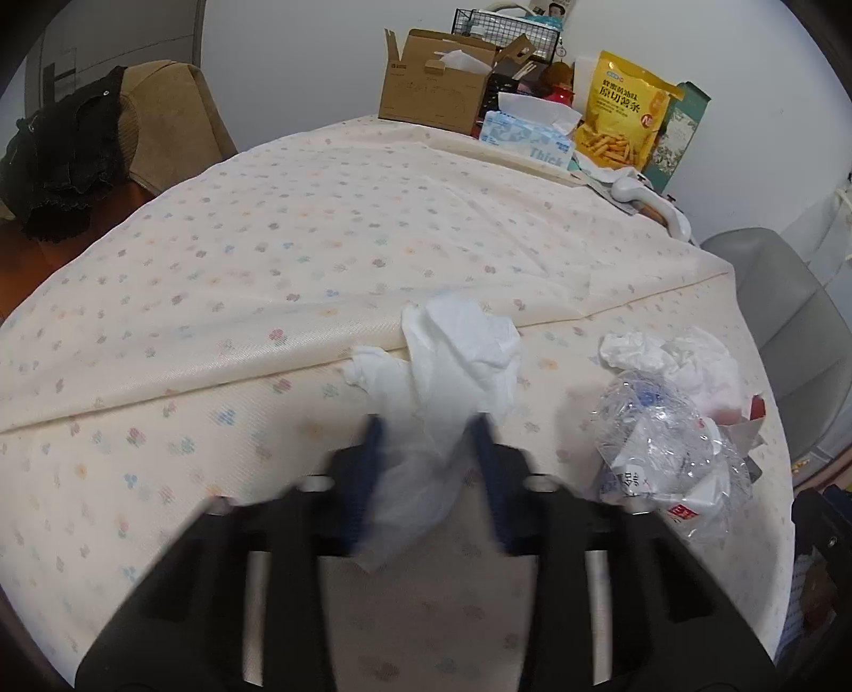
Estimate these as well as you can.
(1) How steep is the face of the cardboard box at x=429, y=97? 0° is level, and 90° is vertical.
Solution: 83 deg.
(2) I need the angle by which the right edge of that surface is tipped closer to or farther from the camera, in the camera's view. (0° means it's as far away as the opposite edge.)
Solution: Closer to the camera by 12 deg.
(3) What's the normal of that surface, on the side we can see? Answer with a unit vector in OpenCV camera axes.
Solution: x=-0.22, y=0.66, z=-0.72
